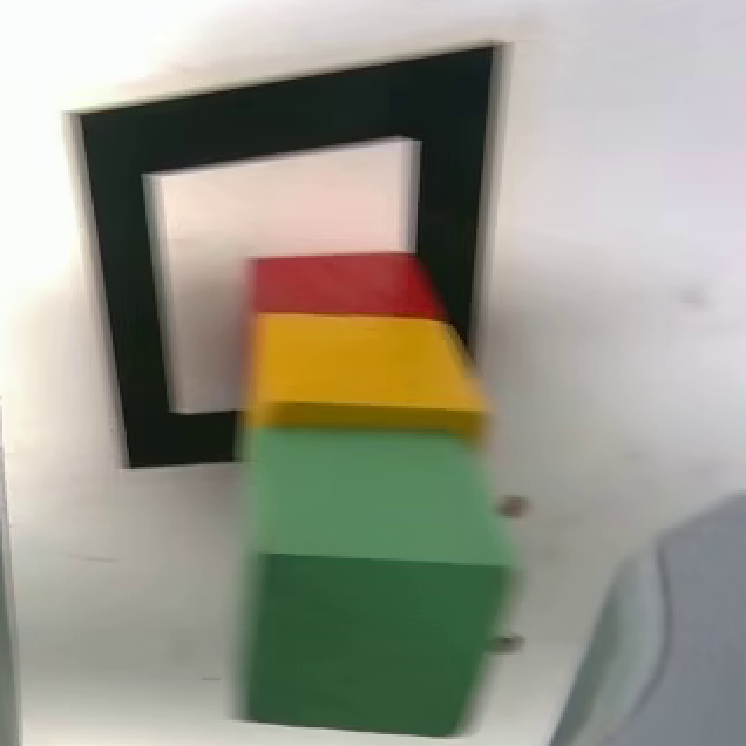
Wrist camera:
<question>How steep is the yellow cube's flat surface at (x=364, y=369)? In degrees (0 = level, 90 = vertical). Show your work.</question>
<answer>Normal (right, down, forward): x=0.10, y=-0.90, z=-0.42
Up: x=0.15, y=0.47, z=-0.87
Result: 87°</answer>
